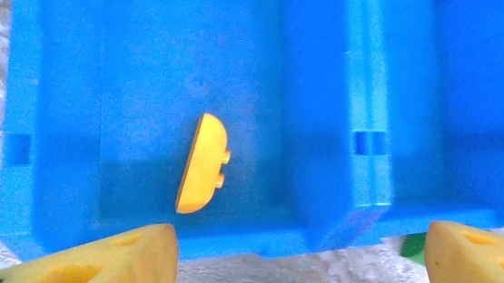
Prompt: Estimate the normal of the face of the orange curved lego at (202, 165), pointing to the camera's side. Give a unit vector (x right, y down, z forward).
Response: [0.23, -0.02, -0.97]

